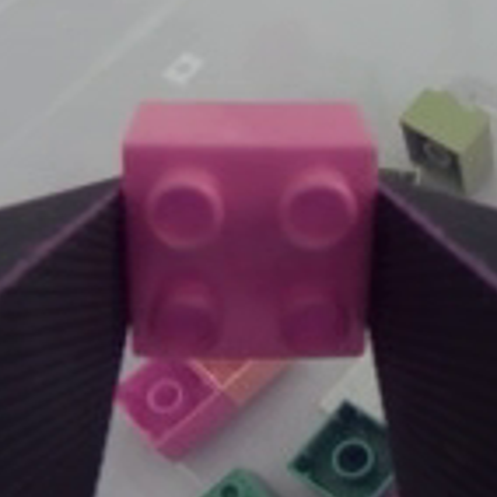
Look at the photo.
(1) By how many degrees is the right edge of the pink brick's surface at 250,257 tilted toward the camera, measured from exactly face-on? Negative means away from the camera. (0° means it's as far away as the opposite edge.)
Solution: -1
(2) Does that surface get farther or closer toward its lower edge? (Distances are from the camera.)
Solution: Farther
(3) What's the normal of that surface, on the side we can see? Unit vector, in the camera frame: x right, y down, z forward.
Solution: (0.01, 0.44, -0.90)
